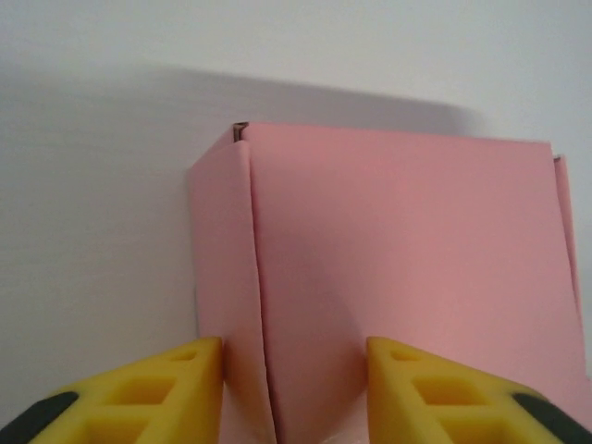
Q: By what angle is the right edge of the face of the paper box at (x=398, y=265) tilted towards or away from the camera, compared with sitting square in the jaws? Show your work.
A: Normal (right, down, forward): (0.46, -0.09, -0.88)
Line between the fingertips: (1.00, 0.00, -0.01)
Result: away by 28 degrees
